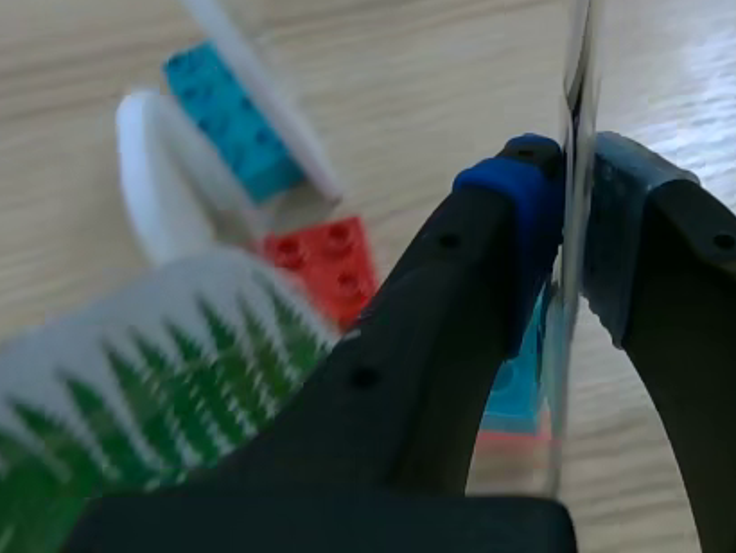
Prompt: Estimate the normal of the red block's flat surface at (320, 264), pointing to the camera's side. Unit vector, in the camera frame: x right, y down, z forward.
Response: (-0.16, -0.27, -0.95)

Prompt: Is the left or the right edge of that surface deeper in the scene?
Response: The left edge.

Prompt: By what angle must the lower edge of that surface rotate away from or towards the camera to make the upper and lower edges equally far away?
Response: Turn it away from the camera by 17°.

